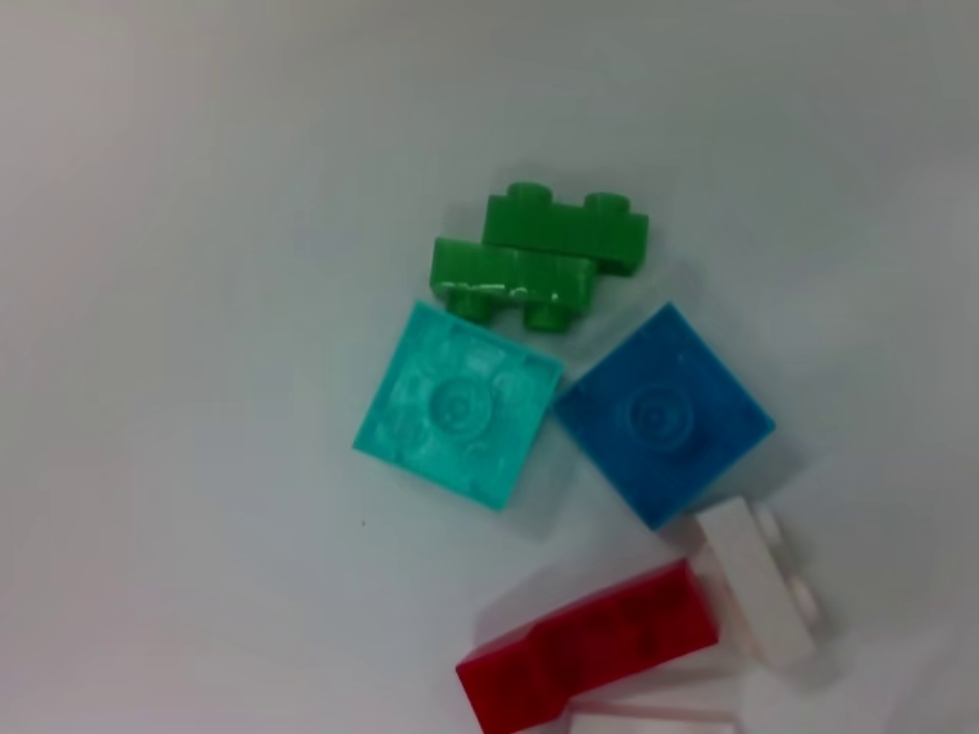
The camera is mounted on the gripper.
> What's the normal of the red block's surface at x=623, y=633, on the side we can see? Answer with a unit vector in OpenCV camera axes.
[-0.06, -0.09, -0.99]
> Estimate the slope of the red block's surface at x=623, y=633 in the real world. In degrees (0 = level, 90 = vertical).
3 degrees
